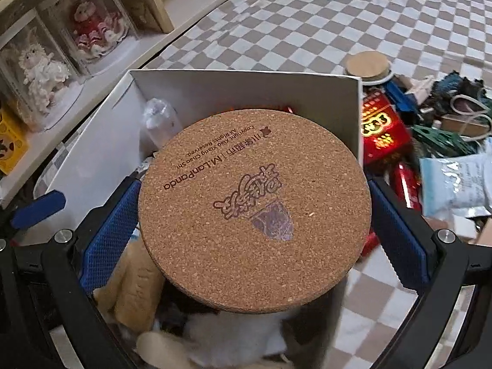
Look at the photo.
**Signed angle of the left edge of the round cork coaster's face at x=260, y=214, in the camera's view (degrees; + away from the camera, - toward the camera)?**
3

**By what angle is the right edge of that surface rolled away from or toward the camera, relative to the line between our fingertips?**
Toward the camera by 4 degrees

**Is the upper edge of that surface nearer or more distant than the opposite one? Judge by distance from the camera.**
More distant

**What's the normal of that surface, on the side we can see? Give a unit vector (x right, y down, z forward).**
x=-0.08, y=-0.49, z=-0.87

